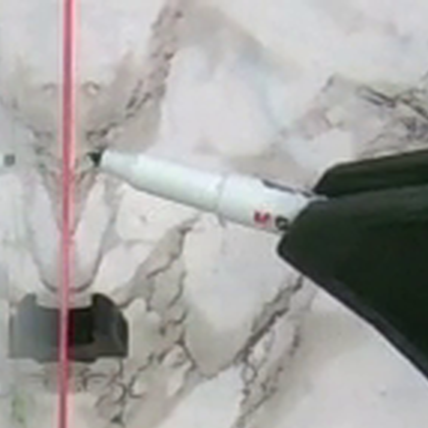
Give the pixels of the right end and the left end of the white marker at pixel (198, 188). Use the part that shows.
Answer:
(304, 218) and (93, 159)
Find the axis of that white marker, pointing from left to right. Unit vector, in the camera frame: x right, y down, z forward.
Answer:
(0.91, 0.27, -0.32)
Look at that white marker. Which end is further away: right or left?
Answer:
the left end
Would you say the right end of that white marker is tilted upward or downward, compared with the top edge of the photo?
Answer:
downward
